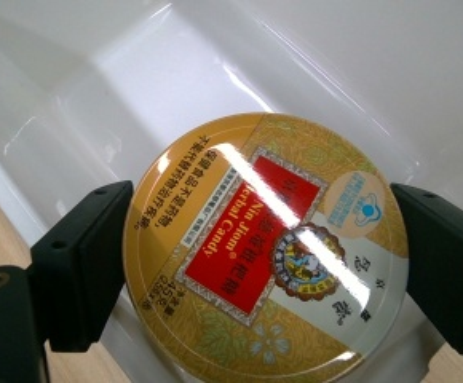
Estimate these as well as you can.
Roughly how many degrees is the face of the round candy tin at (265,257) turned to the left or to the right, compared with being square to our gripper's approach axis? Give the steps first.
Normal (right, down, forward): x=-0.03, y=-0.25, z=-0.97
Fingers: x=-0.01, y=-0.31, z=0.95
Result: Left by 2 deg

